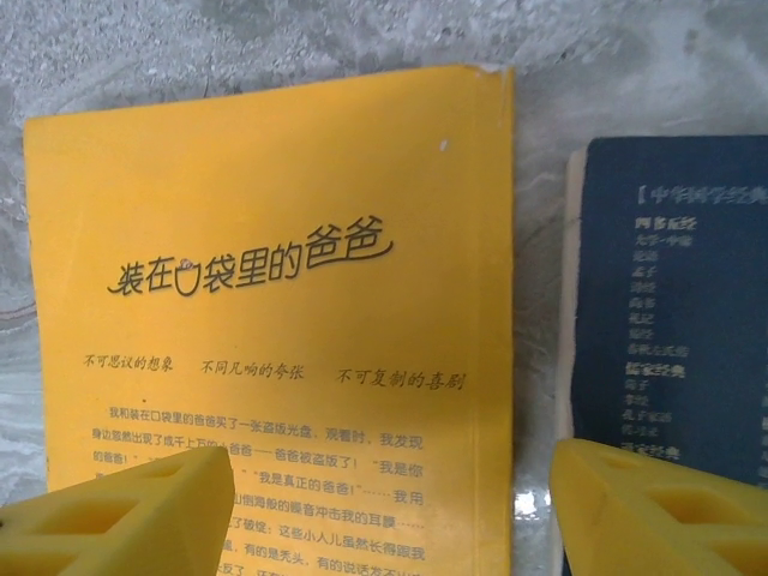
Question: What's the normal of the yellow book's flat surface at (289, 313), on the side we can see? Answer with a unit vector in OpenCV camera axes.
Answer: [-0.27, 0.06, -0.96]

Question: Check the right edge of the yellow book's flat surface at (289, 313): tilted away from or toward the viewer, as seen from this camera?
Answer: Toward

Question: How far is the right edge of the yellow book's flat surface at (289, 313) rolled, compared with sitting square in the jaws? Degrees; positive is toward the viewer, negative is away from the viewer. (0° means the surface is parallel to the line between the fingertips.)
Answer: 15

